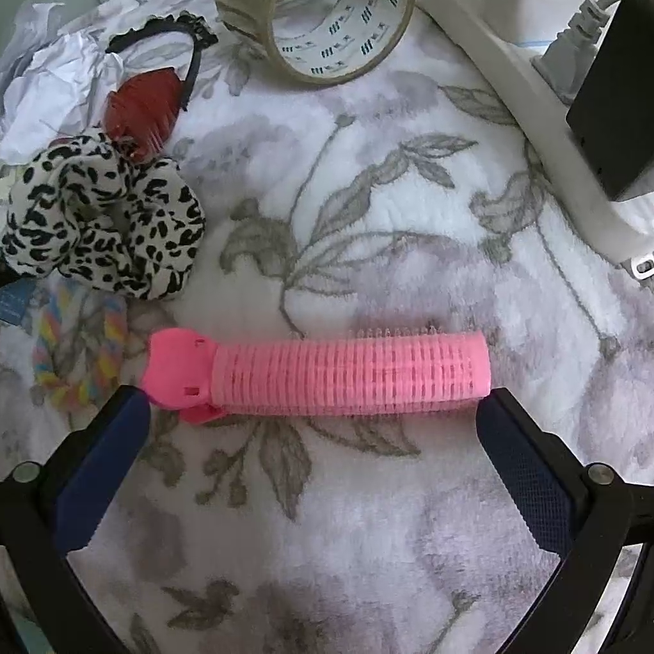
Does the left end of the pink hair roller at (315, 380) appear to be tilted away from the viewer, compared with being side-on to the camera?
yes
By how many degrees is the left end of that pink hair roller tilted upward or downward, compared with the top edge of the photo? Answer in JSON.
{"direction": "down", "degrees": 2}
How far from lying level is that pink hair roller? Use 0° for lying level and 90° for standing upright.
1°
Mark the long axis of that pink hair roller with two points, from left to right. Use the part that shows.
(141, 378) and (489, 367)
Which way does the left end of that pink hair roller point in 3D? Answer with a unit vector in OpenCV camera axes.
x=-0.99, y=0.05, z=0.12
